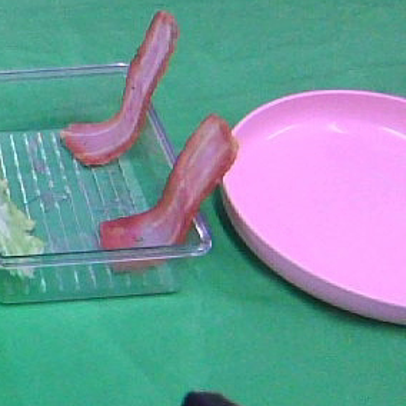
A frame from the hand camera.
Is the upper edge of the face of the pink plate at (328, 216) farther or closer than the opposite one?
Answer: farther
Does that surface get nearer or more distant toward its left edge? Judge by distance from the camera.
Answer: nearer
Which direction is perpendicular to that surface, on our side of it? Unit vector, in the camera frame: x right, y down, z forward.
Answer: x=0.23, y=-0.70, z=-0.67
